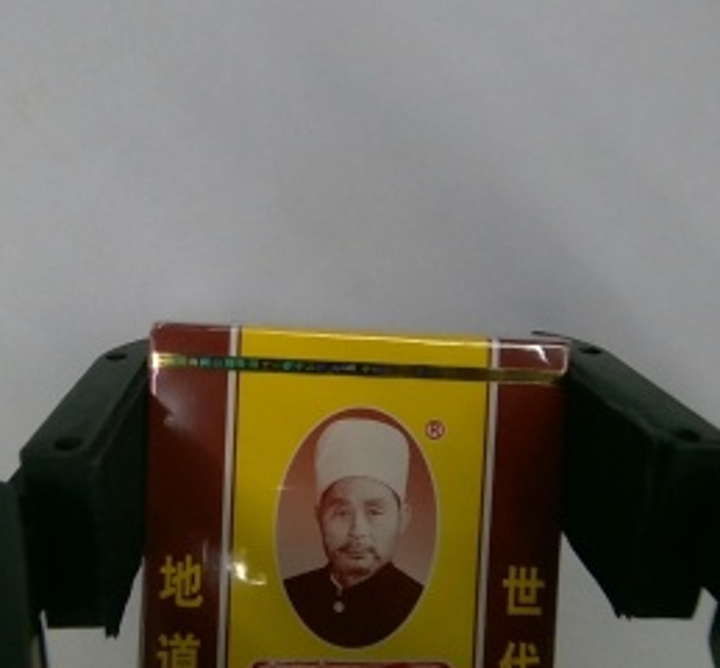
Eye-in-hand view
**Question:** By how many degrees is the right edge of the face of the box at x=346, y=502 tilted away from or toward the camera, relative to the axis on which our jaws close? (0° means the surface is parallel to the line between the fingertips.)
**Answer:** away from the camera by 1 degree

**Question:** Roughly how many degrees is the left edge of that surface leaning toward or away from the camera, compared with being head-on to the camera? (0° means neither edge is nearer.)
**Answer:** toward the camera by 7 degrees

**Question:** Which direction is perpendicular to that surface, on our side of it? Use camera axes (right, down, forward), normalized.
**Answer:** (0.14, -0.03, -0.99)

